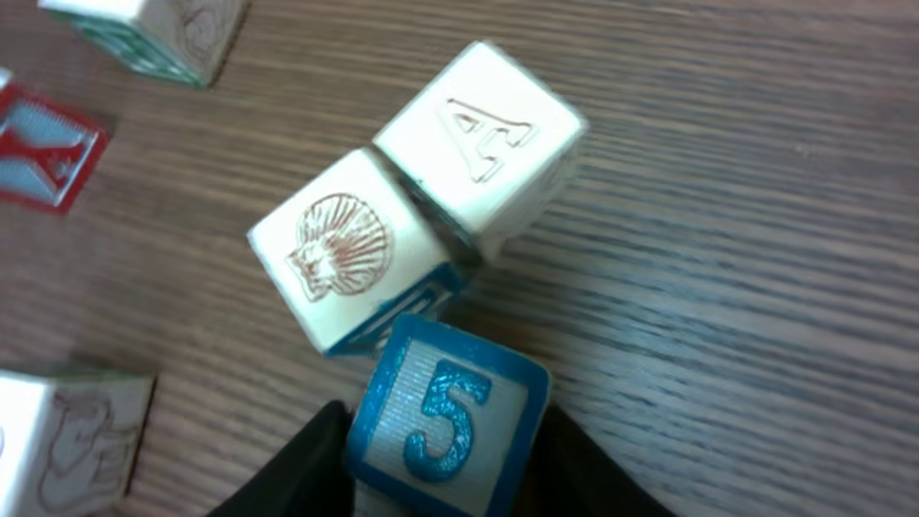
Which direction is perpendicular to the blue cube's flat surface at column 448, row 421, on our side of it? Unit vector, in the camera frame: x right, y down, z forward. x=-0.08, y=-0.27, z=-0.96
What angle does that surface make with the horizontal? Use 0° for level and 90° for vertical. 5°
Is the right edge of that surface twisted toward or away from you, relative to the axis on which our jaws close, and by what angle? toward by 5°
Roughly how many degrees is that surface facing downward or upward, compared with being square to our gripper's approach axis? up by 41°
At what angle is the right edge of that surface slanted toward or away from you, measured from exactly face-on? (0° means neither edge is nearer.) toward by 6°
